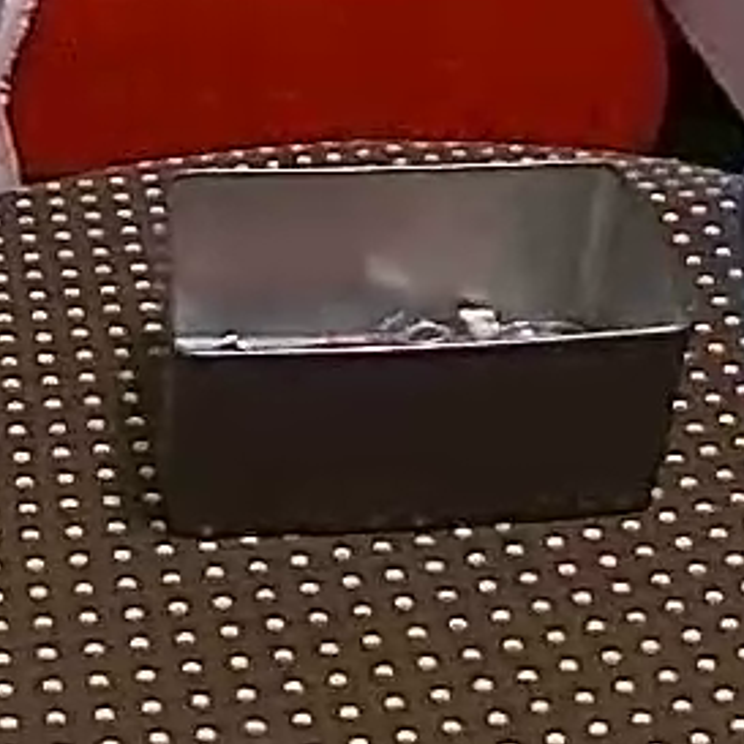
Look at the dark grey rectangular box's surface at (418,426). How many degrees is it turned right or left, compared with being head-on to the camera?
right by 11 deg
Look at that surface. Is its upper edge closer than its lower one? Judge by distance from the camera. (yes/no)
yes
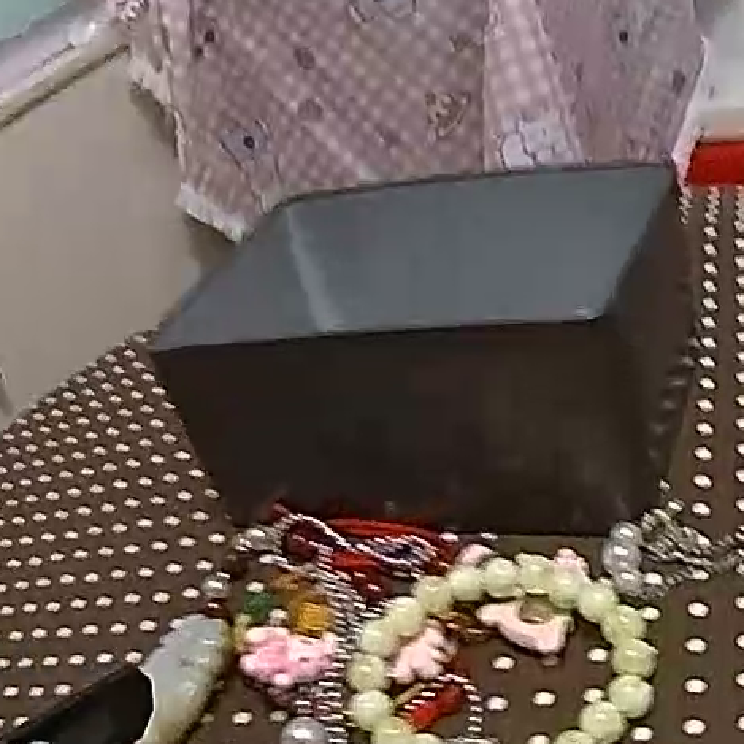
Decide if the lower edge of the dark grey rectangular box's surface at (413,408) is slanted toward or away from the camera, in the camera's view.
away
